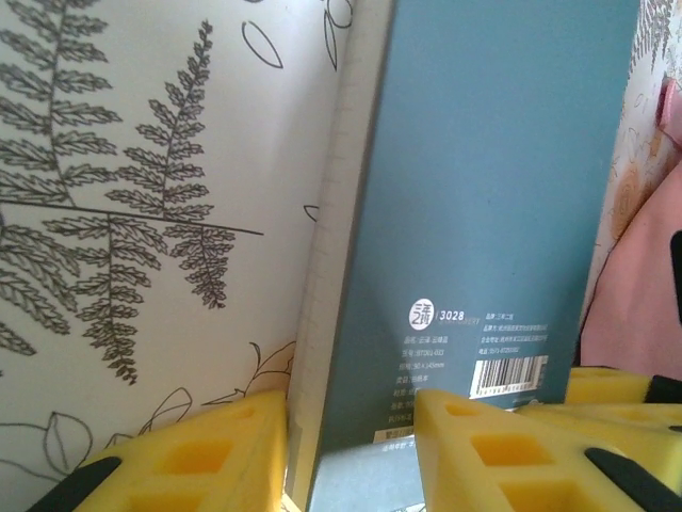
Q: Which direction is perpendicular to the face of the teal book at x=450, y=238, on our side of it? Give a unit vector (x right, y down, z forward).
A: x=0.54, y=0.16, z=-0.83
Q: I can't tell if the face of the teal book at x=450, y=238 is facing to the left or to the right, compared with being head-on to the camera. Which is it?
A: Right
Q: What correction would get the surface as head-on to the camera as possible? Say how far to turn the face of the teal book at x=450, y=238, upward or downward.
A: Turn it up by 11°
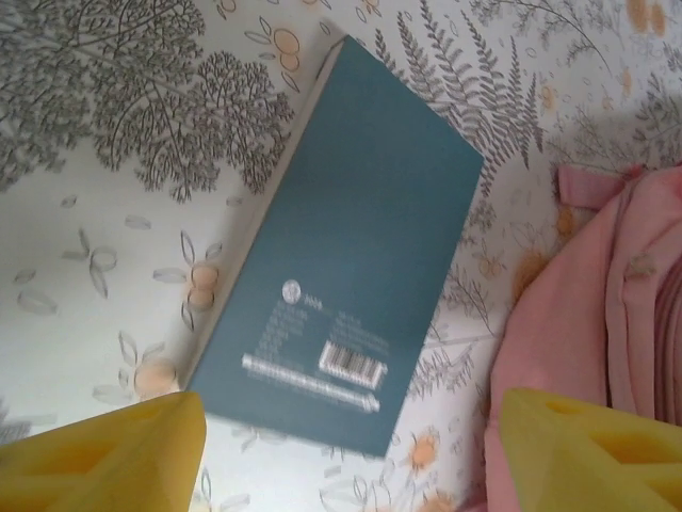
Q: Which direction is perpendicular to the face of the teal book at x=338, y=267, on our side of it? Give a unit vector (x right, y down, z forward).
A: x=0.54, y=0.00, z=-0.84
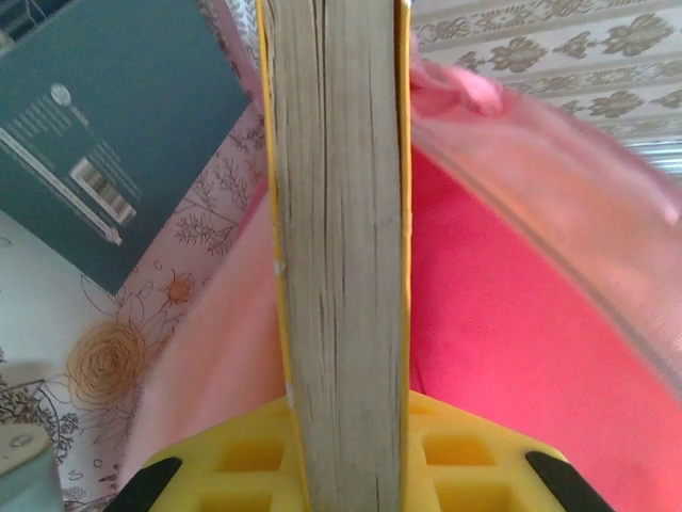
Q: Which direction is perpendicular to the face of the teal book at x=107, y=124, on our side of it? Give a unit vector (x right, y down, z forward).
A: x=0.90, y=0.05, z=-0.43
